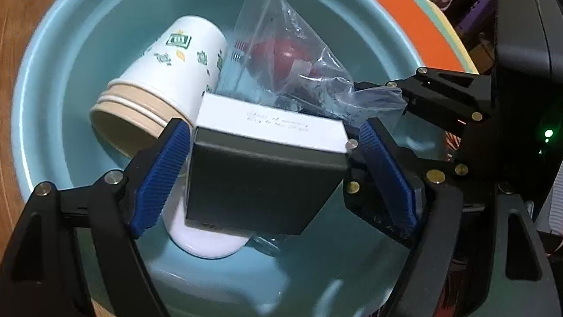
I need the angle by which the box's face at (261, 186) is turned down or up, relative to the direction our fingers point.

8° down.

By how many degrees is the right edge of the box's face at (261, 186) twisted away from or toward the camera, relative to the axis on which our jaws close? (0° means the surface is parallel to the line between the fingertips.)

0°.

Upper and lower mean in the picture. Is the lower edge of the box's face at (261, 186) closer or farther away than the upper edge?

Farther away.

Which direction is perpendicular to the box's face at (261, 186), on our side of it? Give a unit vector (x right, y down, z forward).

[0.04, 0.73, -0.68]

